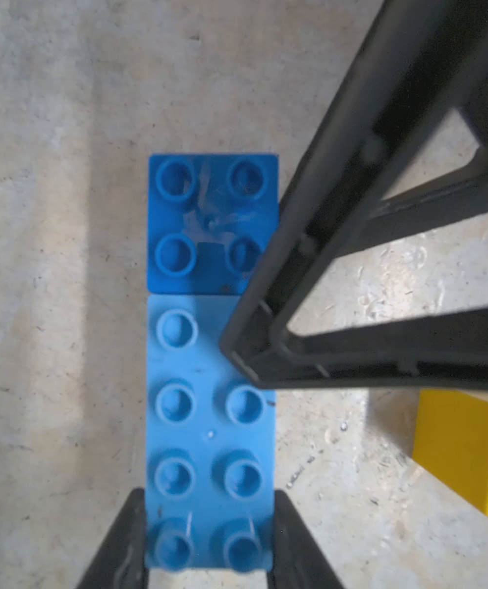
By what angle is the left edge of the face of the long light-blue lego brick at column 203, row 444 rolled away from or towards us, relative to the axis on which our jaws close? 4 deg away.
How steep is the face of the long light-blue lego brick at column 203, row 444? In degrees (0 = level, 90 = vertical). 3 deg.
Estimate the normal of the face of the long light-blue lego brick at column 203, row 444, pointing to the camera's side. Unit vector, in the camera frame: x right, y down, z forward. x=0.06, y=-0.03, z=-1.00
